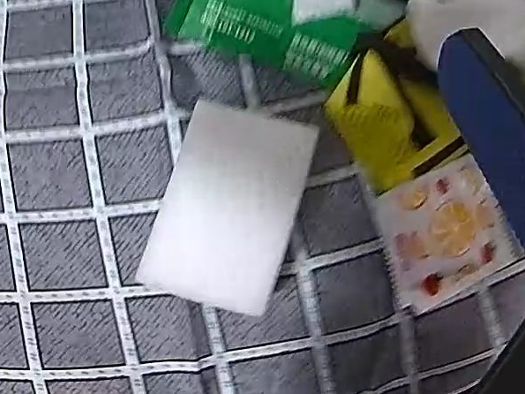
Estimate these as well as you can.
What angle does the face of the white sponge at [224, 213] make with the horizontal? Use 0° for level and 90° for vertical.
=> 5°
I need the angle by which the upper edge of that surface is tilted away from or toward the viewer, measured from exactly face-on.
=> 0°
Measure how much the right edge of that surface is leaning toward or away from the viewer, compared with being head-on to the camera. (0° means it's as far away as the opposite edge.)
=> 0°
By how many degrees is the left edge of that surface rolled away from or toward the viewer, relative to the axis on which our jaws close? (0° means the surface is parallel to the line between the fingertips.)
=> 2° away from the viewer
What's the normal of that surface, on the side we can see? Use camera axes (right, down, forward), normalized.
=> [0.07, -0.03, -1.00]
